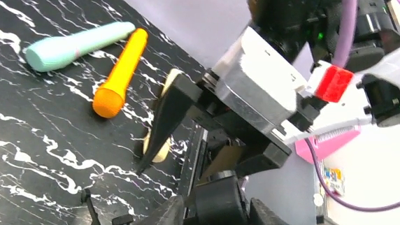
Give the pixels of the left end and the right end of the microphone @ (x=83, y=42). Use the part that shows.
(x=28, y=63) and (x=134, y=24)
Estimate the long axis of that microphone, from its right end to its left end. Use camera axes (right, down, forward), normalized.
(-0.38, 0.43, -0.82)
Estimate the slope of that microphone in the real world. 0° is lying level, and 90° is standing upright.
5°.
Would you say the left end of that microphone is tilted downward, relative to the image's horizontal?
Yes.
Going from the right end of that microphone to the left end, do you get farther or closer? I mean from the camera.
Closer.
